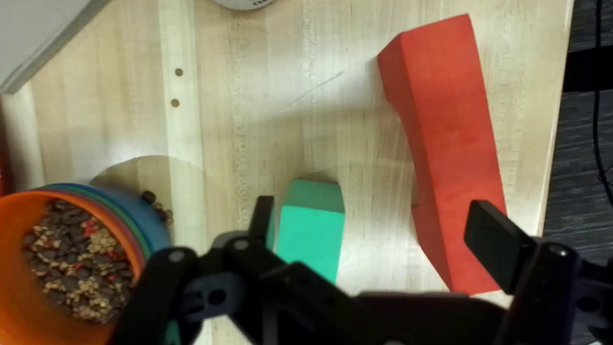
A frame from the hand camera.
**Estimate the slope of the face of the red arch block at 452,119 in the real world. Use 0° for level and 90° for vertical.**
1 deg

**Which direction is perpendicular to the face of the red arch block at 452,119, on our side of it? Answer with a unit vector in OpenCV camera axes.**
(-0.06, 0.21, -0.98)

